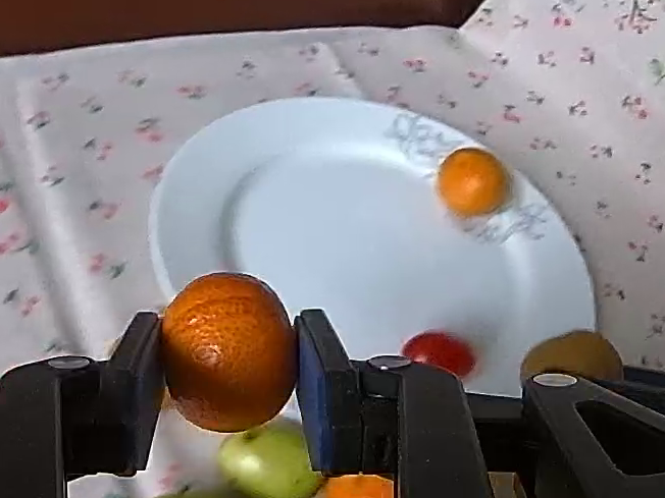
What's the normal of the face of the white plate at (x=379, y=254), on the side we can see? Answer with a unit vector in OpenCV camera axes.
x=0.26, y=-0.66, z=-0.70

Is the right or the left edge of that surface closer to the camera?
the left edge

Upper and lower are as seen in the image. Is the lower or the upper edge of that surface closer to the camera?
the lower edge

